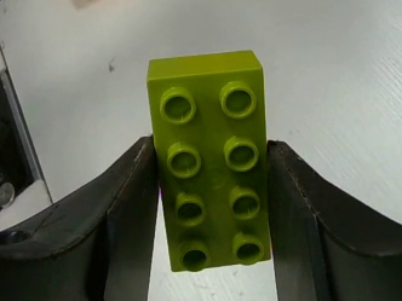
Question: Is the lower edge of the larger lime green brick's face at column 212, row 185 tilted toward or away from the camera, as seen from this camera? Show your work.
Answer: Normal (right, down, forward): (0.02, 0.46, -0.89)
Result: Away

